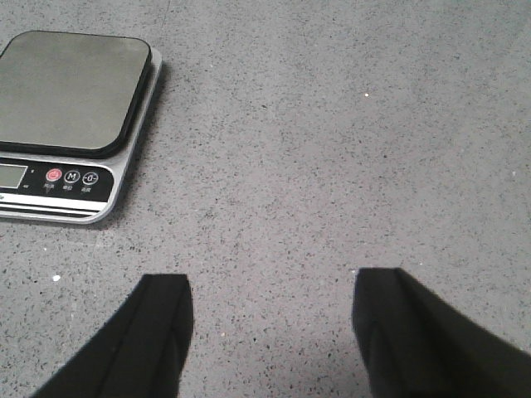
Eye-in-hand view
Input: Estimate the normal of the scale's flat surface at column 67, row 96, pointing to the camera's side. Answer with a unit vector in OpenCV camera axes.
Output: [0.04, -0.52, -0.85]
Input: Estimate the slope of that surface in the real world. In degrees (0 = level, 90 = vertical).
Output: 1 deg
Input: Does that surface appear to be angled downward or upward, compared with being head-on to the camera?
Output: up
